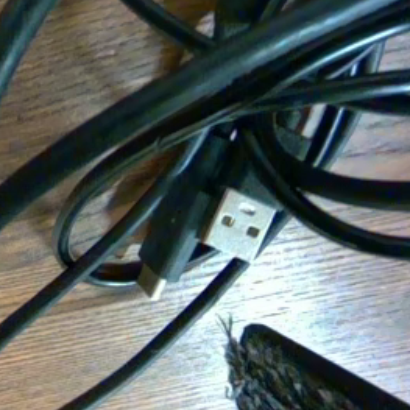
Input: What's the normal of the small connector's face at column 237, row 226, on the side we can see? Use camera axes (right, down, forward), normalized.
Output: (0.31, 0.41, -0.86)
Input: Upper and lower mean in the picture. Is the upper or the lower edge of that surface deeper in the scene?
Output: the lower edge
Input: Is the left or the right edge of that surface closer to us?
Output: the left edge
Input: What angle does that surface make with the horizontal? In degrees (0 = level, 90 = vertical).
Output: 8°
